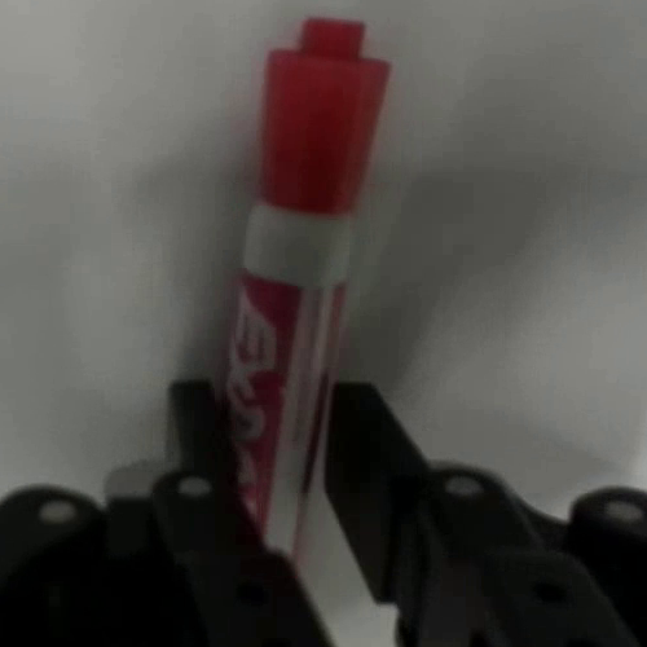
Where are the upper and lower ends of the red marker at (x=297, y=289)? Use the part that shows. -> (x=341, y=20) and (x=256, y=545)
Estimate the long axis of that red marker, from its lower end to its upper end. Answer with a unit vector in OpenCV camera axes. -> [0.16, -0.94, -0.30]
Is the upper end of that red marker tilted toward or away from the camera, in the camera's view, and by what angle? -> Toward by 17°.
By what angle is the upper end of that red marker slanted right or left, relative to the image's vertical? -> Right by 9°.
